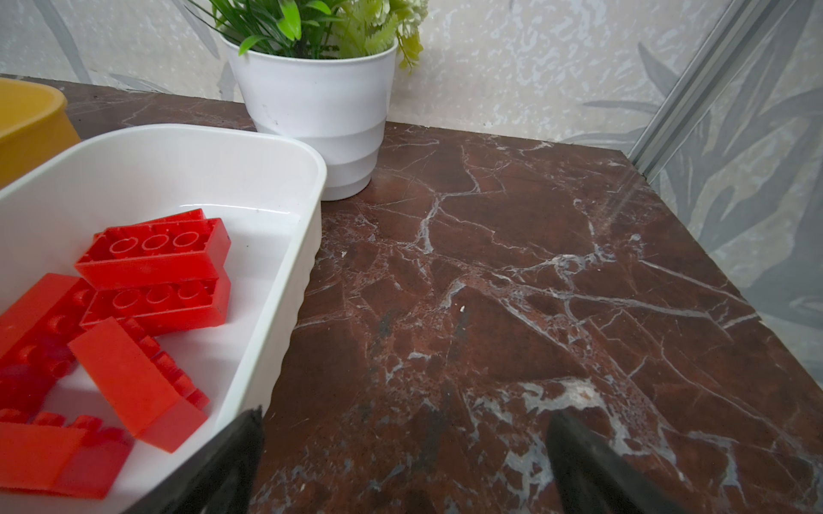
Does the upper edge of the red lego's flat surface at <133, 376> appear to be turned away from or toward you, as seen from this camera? away from me
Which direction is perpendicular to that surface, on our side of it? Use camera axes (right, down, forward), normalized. x=0.12, y=-0.65, z=-0.75
